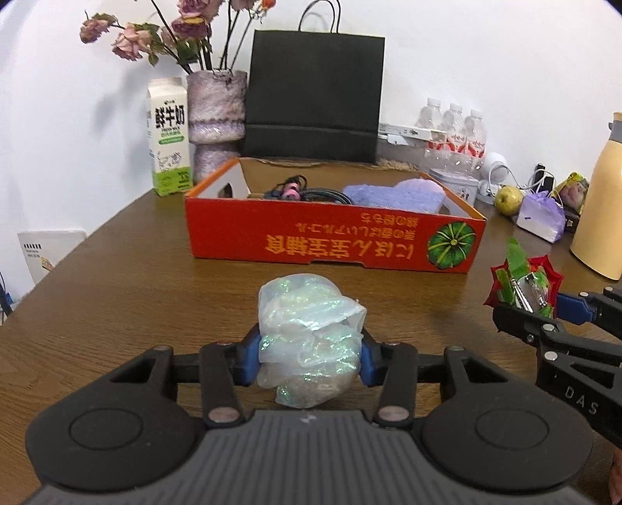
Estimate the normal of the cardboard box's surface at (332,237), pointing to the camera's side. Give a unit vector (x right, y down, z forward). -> x=-0.02, y=0.52, z=-0.85
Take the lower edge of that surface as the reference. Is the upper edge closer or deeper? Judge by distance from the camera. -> Closer
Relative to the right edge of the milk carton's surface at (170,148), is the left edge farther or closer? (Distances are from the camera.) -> Closer
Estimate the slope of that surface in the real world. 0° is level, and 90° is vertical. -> 89 degrees
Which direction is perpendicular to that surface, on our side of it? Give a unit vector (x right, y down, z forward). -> x=0.63, y=0.38, z=-0.67
